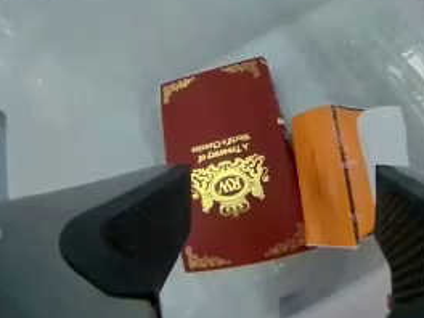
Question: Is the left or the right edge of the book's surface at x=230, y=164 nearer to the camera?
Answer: The right edge

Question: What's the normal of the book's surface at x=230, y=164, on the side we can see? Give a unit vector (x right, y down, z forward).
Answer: (-0.34, -0.07, -0.94)

